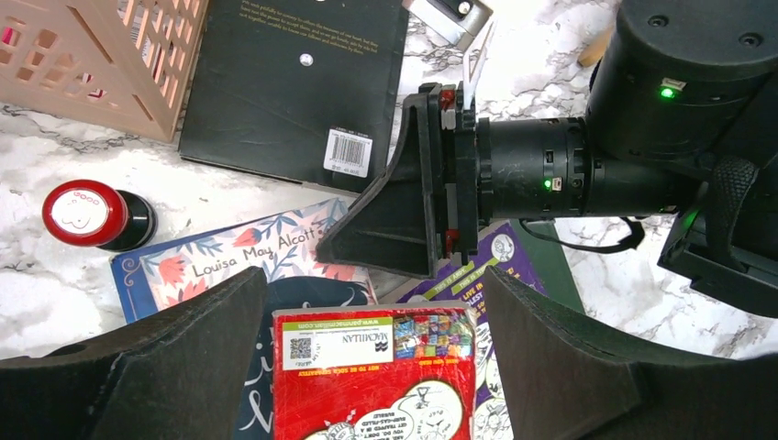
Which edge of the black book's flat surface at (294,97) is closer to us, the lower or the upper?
The lower edge
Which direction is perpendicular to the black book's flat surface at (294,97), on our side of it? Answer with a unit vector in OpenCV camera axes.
(0.32, -0.09, -0.94)
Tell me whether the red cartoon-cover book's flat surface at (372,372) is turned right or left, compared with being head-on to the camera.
Right
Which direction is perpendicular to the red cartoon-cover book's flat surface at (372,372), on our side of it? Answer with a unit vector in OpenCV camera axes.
(0.23, -0.04, -0.97)
